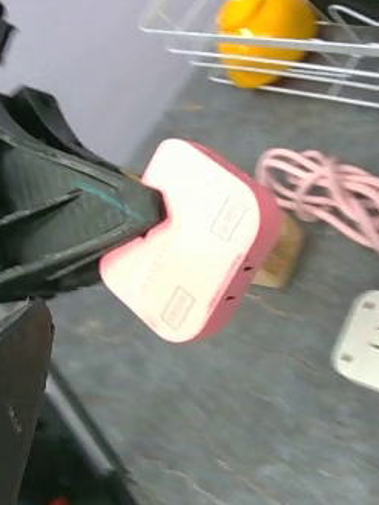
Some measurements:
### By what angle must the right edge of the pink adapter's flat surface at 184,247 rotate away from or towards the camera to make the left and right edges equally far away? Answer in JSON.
{"turn": "away", "degrees": 37}

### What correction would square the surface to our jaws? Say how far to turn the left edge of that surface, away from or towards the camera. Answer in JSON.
{"turn": "towards", "degrees": 33}

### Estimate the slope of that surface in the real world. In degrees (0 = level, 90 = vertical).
28°

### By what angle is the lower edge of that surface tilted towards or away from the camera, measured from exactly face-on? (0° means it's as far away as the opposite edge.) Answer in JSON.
{"direction": "towards", "degrees": 1}

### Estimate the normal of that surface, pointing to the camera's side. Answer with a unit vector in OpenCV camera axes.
(-0.59, -0.01, -0.80)

